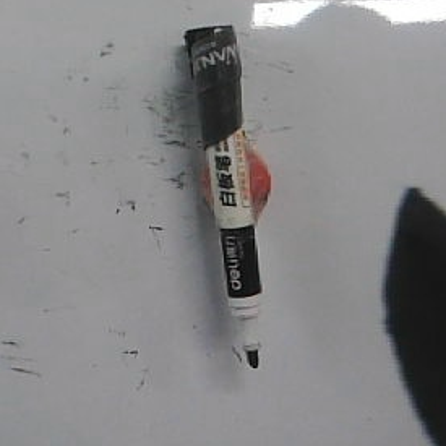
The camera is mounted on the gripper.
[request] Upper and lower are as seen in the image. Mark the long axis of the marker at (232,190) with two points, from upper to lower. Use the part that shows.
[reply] (210,26) and (255,367)
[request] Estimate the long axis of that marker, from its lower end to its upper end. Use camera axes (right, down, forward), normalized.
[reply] x=-0.12, y=-0.97, z=-0.22
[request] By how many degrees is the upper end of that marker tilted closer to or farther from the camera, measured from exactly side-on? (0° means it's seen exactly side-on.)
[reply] 11 deg closer to the camera
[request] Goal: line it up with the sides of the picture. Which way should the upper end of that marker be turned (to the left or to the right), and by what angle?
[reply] turn it 7 deg to the right
